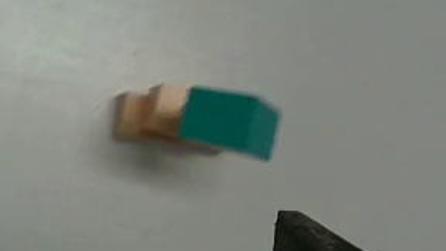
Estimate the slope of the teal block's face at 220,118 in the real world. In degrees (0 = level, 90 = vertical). 46°
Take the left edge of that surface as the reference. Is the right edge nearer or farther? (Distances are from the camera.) nearer
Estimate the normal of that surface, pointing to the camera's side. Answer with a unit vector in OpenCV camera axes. x=-0.40, y=-0.03, z=-0.92
